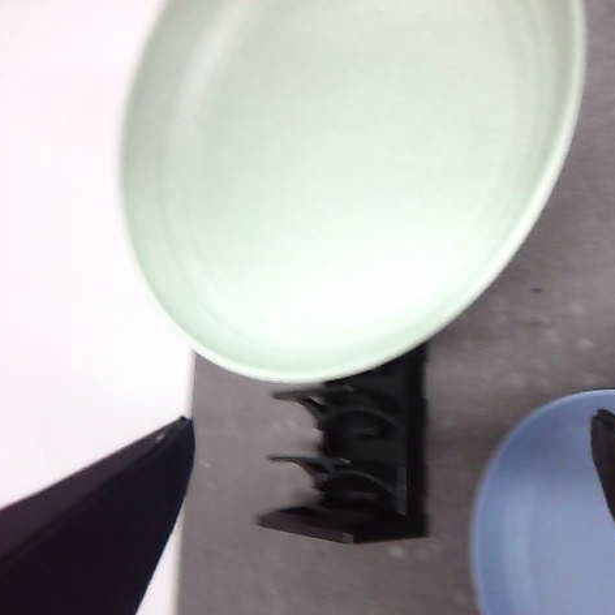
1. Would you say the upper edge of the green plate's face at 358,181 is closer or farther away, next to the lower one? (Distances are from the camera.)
Farther away.
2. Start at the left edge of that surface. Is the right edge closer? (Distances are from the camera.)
Yes.
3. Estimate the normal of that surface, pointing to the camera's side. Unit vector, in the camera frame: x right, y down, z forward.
x=-0.51, y=-0.14, z=-0.85
